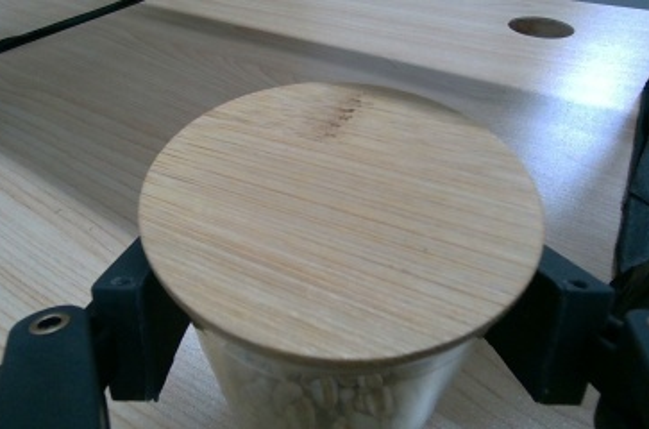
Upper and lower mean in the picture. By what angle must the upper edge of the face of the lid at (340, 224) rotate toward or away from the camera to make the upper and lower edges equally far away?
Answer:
turn it toward the camera by 40°
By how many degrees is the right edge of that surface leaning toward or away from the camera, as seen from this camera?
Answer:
away from the camera by 3°
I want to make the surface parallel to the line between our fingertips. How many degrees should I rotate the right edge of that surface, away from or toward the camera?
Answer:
turn it away from the camera by 3°
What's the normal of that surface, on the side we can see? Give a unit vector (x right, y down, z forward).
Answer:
x=0.01, y=-0.66, z=-0.75
